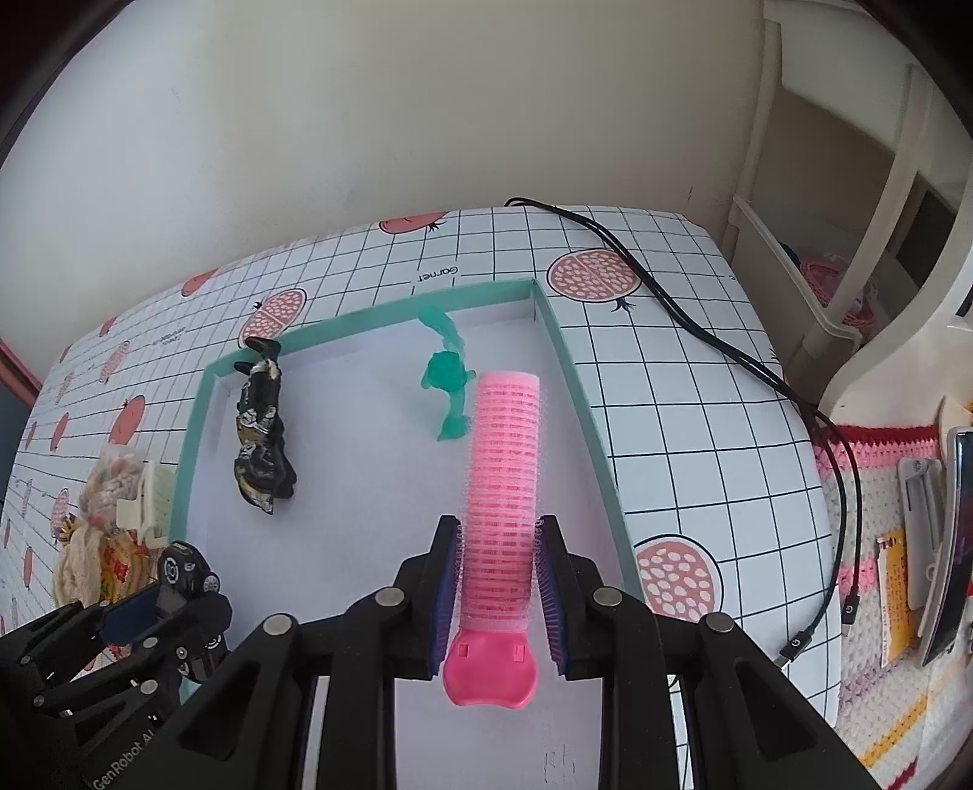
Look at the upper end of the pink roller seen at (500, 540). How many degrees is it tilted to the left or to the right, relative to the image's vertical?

3° right

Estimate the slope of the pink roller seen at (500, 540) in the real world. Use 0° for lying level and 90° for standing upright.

16°

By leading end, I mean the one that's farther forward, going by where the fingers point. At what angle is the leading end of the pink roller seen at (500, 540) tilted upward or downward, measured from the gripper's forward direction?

63° up

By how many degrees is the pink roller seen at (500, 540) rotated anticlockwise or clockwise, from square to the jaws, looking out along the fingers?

3° clockwise

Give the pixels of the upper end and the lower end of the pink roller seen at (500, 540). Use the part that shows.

(507, 372) and (491, 707)

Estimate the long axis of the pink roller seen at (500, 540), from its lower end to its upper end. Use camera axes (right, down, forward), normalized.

(0.05, -0.95, 0.30)

